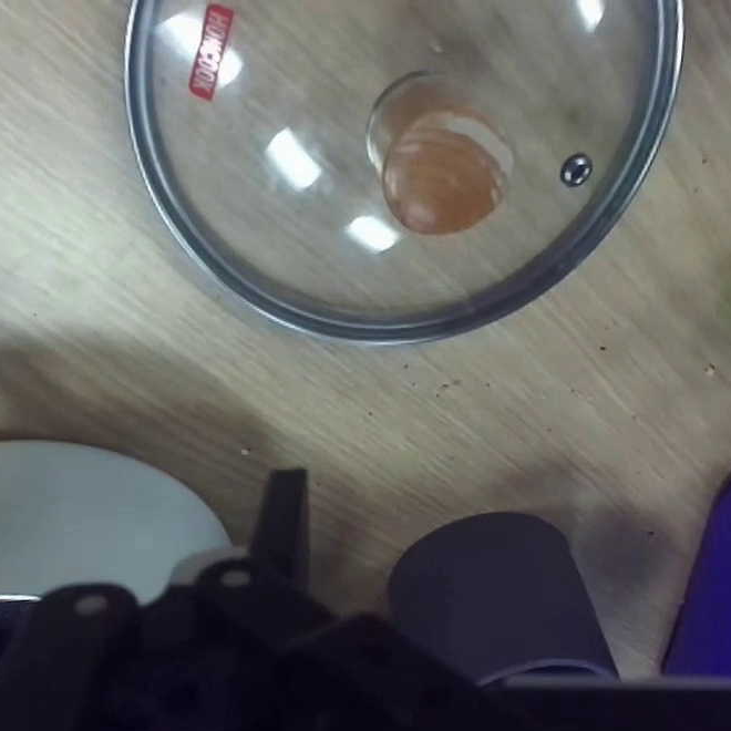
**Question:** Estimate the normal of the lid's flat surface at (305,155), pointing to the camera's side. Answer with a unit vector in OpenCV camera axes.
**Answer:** [0.15, 0.59, -0.79]

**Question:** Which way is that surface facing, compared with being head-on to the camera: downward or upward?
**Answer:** Down

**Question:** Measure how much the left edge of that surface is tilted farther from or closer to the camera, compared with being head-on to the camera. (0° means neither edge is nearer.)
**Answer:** Closer by 5 deg

